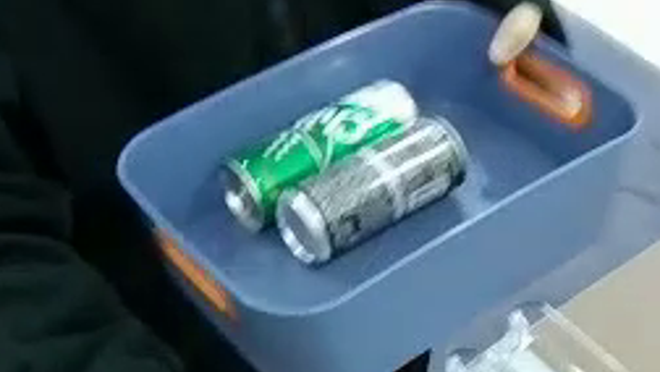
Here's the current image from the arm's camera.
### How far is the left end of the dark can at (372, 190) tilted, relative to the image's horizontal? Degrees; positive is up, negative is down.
-30

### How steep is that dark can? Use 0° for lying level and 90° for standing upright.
1 deg

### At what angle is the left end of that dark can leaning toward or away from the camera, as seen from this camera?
toward by 26 deg

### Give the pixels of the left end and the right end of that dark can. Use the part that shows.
(284, 242) and (462, 141)

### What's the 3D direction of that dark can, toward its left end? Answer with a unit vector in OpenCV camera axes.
x=-0.79, y=0.46, z=-0.40

